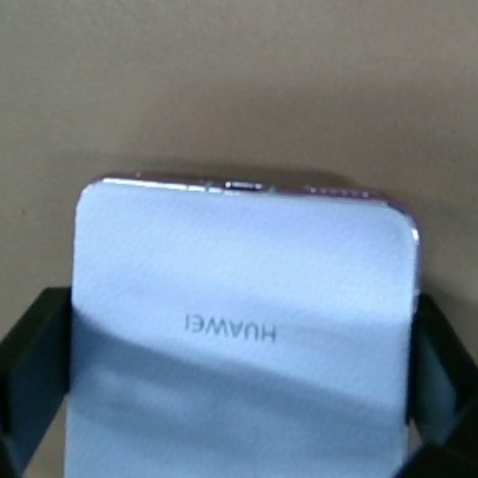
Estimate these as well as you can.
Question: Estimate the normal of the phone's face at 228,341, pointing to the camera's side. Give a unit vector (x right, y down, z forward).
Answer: [-0.21, 0.18, -0.96]

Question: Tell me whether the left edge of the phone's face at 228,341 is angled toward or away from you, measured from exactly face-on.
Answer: Away

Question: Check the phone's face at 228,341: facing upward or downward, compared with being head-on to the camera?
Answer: Down

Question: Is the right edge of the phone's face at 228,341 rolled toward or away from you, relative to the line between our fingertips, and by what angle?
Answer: Toward by 8°

